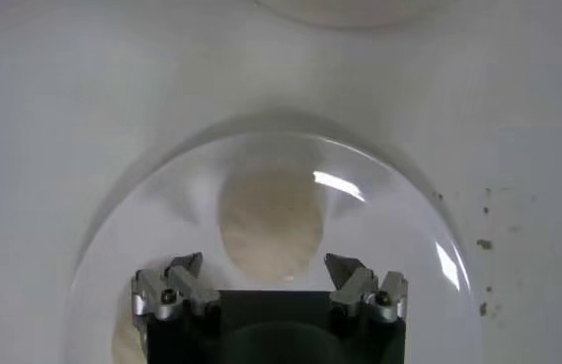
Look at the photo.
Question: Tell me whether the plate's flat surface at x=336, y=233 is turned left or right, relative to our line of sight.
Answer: Right.

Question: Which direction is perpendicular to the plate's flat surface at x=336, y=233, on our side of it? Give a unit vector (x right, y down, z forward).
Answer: (0.14, 0.02, -0.99)

